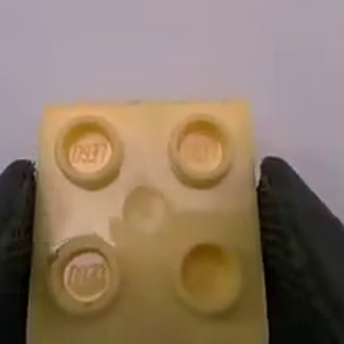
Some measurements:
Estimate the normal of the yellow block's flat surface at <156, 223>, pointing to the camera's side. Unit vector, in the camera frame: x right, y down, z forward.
x=0.03, y=-0.12, z=-0.99

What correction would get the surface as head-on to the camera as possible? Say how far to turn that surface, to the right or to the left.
Turn it left by 1°.

